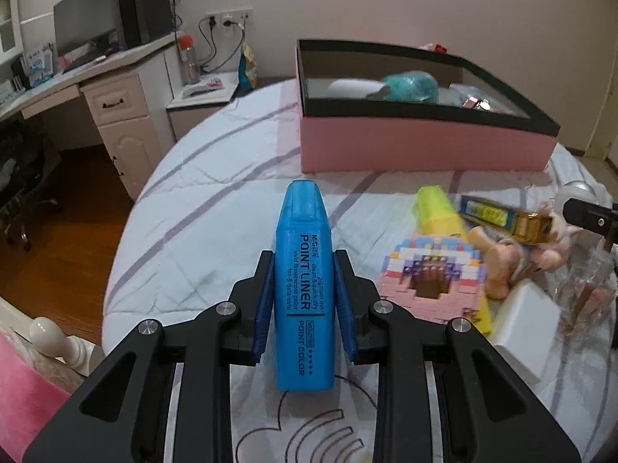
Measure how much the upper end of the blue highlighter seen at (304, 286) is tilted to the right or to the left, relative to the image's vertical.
0 deg

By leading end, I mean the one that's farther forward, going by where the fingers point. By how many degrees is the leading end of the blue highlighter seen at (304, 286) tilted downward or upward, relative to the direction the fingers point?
Up by 38 deg

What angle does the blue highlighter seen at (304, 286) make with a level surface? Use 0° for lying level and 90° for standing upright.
11 deg

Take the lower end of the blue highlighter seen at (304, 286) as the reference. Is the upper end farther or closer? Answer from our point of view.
Farther

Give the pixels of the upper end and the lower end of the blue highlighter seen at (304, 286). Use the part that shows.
(304, 179) and (304, 390)

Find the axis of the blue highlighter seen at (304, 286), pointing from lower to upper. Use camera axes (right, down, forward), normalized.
(-0.01, -0.88, 0.47)

